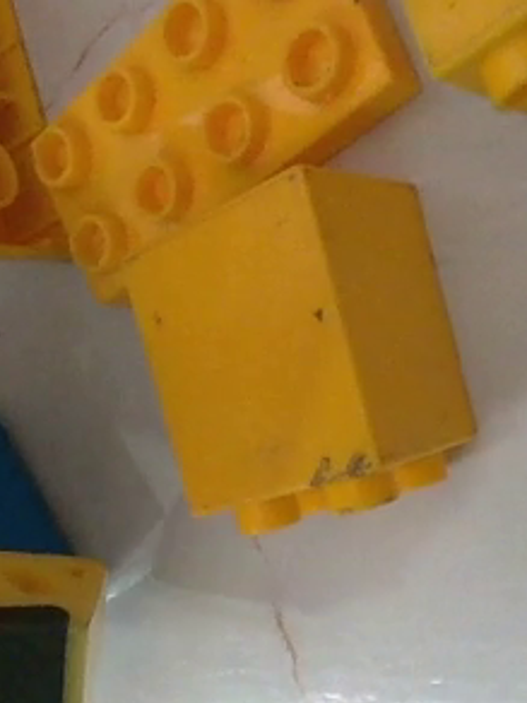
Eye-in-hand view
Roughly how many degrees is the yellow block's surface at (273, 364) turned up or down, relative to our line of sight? 5 degrees down
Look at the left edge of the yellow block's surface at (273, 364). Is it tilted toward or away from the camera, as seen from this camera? away
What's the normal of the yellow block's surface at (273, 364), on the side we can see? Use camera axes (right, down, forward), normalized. [-0.56, 0.06, -0.83]
